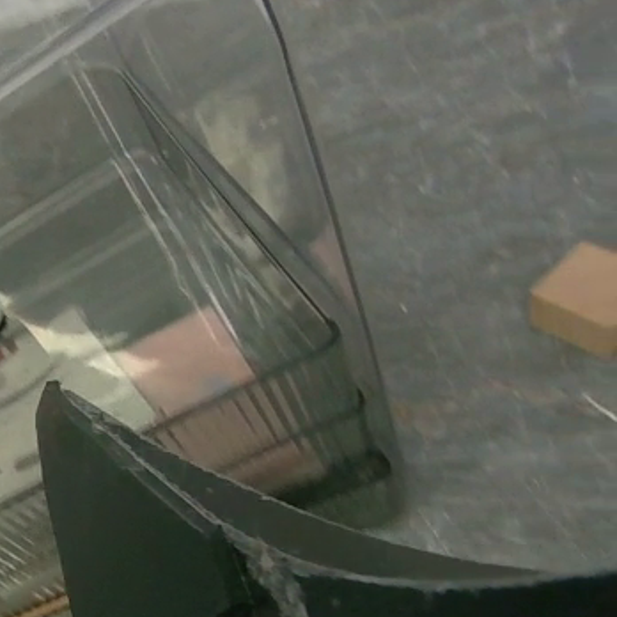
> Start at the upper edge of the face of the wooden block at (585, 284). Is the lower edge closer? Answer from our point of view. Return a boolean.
True
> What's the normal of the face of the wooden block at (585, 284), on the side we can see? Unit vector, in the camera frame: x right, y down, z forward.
(-0.16, -0.48, -0.86)
